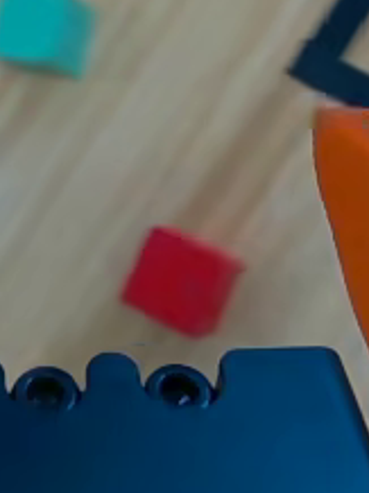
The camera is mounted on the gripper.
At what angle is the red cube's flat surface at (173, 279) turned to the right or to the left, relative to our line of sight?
to the left by 16°
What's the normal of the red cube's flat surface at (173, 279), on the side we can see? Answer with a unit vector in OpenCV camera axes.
(-0.26, -0.04, -0.96)
